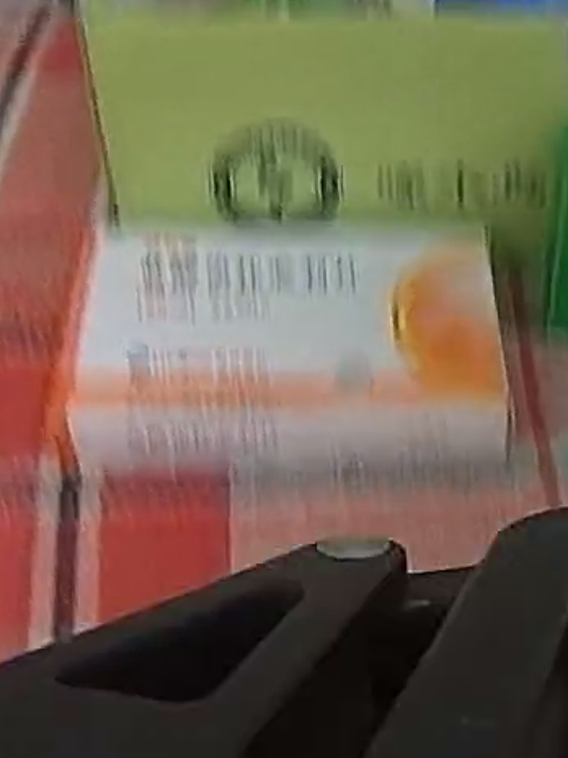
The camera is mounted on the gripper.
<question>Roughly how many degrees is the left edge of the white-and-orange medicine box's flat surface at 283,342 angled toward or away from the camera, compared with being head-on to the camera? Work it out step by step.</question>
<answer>Normal (right, down, forward): x=-0.06, y=-0.60, z=-0.80
Result: away by 4°</answer>
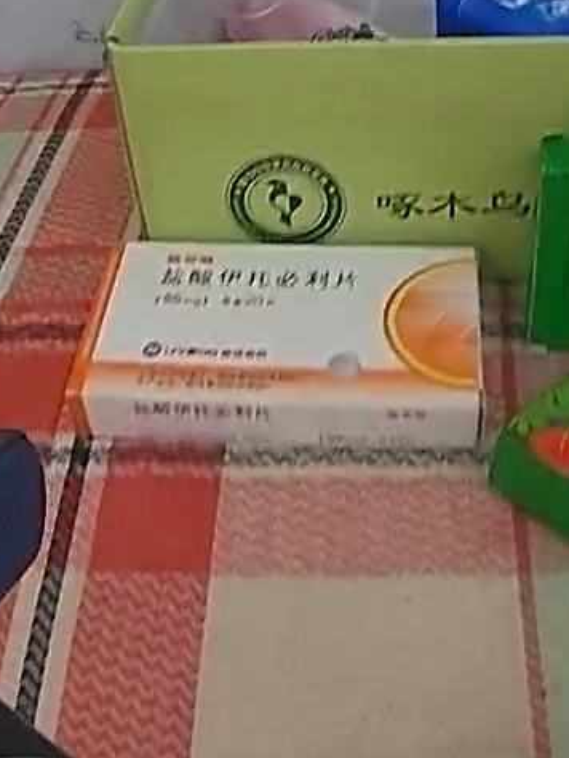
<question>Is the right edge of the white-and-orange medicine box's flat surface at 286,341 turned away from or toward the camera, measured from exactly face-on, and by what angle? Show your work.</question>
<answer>Normal (right, down, forward): x=-0.08, y=-0.67, z=-0.74
Result: toward by 6°</answer>
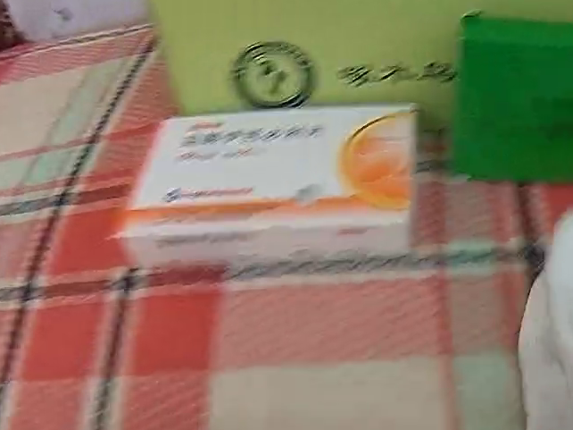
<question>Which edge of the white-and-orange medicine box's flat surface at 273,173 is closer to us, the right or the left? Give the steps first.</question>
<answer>Normal (right, down, forward): x=-0.19, y=-0.66, z=-0.72
Result: right</answer>
